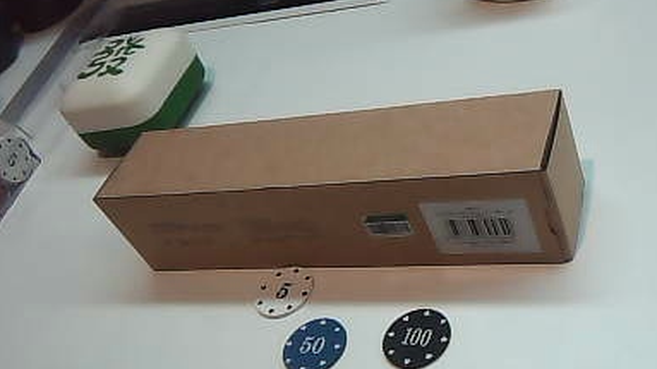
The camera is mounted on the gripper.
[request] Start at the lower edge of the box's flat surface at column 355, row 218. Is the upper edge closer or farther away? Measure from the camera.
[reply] Closer
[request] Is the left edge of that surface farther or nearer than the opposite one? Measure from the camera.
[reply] Farther
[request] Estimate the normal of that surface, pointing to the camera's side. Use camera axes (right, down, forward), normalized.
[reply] x=-0.34, y=0.67, z=-0.66
